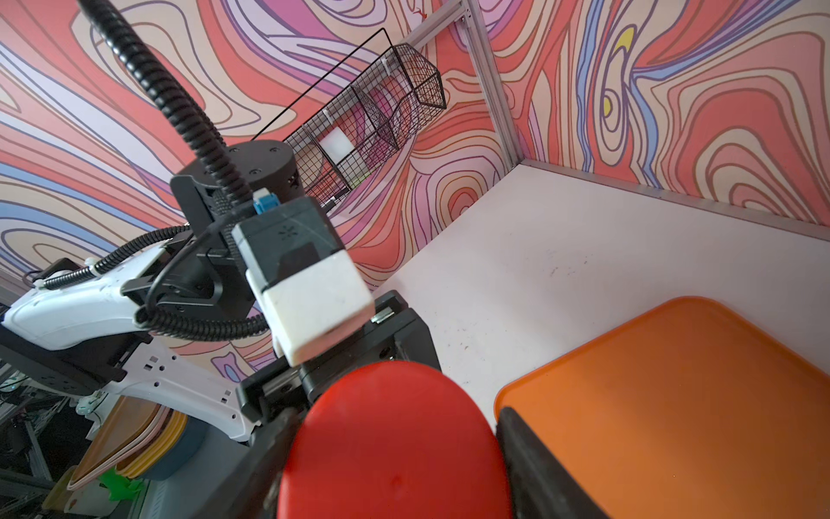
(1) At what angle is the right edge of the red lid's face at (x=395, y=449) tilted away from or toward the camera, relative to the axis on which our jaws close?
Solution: away by 7°
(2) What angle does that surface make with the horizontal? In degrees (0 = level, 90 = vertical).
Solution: 41°
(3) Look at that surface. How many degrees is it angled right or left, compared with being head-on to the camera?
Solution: right by 6°
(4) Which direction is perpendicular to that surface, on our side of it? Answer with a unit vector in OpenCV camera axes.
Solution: (0.16, -0.54, -0.83)
